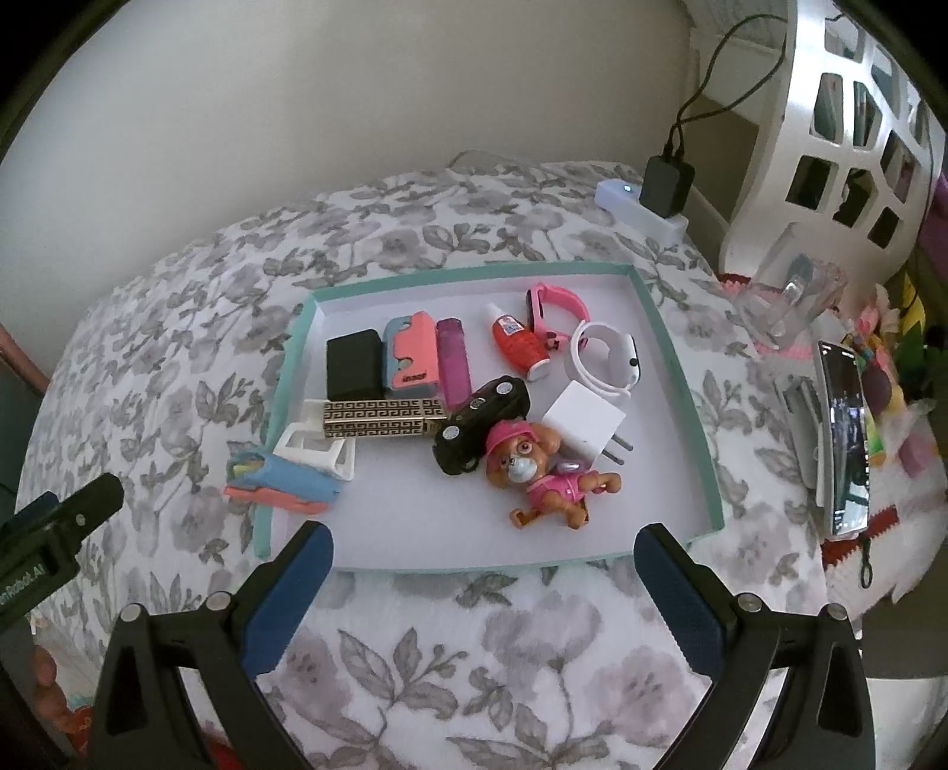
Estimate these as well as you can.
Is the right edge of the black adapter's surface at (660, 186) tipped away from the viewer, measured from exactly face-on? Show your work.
Normal (right, down, forward): [-0.80, 0.52, -0.30]
Result: no
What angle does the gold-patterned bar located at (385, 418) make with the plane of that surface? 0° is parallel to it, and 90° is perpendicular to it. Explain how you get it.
Ends: left (323, 419); right (447, 417)
Axis, right to left (right, down, forward): [-0.96, 0.00, -0.26]
Other normal: [-0.80, 0.52, -0.30]
Result: 58°
